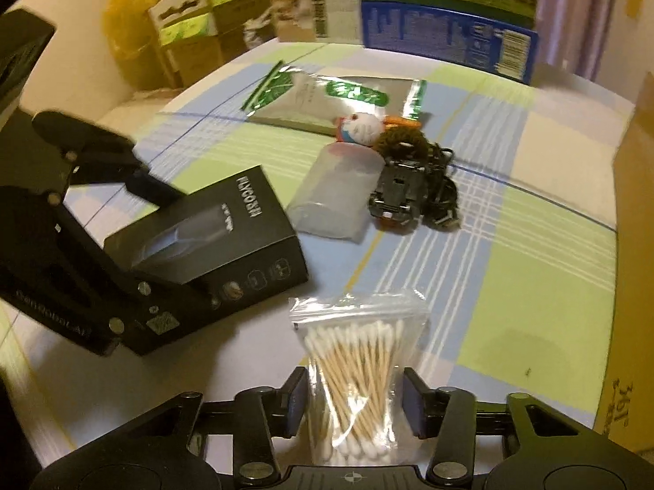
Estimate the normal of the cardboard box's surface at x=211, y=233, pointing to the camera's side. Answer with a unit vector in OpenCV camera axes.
x=-0.10, y=-0.66, z=-0.74

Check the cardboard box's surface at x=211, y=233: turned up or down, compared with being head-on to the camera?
up

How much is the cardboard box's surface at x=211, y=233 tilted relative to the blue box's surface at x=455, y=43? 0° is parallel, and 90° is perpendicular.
89°

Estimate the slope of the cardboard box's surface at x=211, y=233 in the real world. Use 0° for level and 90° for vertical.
2°

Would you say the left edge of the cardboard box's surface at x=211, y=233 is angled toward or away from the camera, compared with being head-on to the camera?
away from the camera

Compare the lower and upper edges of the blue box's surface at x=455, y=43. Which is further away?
the lower edge

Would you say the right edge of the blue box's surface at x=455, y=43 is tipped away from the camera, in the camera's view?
no

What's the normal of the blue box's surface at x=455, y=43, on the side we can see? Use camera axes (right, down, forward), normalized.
x=-0.53, y=0.68, z=-0.52

